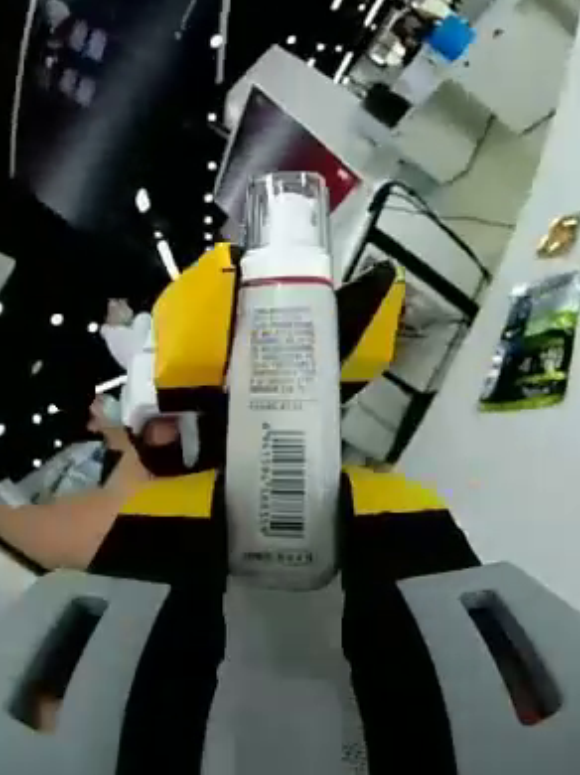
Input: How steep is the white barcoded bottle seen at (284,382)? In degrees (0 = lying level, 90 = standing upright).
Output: 30°.
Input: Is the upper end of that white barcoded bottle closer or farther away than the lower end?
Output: Farther away.
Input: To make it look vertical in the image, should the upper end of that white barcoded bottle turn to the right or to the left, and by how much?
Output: 0°.
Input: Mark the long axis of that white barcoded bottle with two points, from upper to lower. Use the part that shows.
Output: (283,173) and (284,589)
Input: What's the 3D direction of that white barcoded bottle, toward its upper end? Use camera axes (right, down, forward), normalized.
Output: x=-0.01, y=-0.98, z=0.21
